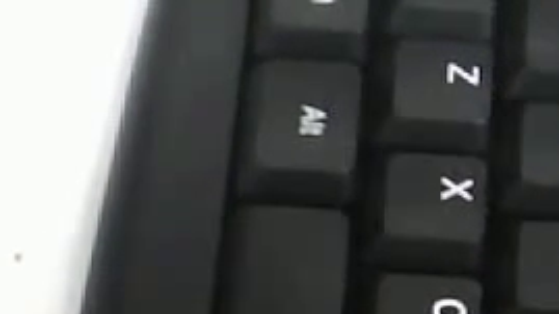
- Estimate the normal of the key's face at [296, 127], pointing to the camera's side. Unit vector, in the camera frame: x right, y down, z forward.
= x=-0.13, y=-0.55, z=-0.82
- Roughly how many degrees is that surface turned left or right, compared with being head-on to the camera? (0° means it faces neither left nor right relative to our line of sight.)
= left by 8°
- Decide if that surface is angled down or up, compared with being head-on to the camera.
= up
